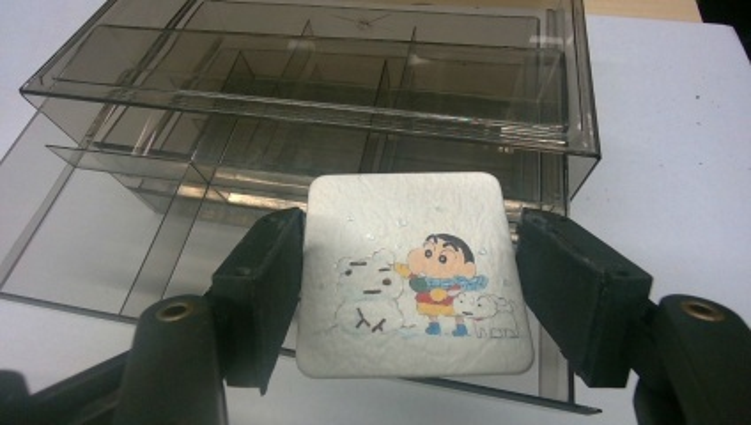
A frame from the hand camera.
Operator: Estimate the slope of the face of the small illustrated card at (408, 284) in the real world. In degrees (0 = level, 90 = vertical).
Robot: 5 deg
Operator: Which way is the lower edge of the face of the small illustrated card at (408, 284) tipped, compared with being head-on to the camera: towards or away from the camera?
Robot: towards
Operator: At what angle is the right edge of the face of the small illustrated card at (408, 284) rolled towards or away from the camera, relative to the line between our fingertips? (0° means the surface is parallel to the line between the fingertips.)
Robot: 2 deg towards
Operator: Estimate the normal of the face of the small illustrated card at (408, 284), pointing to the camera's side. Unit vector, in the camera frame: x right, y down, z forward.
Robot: (-0.02, -0.44, -0.90)
